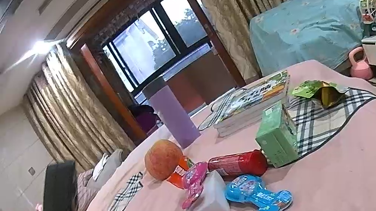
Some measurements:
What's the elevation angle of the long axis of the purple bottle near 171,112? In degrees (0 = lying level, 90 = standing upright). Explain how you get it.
Ends: upper 152,81; lower 191,143
Axis, lower to upper (right, down, forward): [-0.55, -0.83, -0.06]
Up: [-0.59, -0.80, -0.10]
Result: 86°

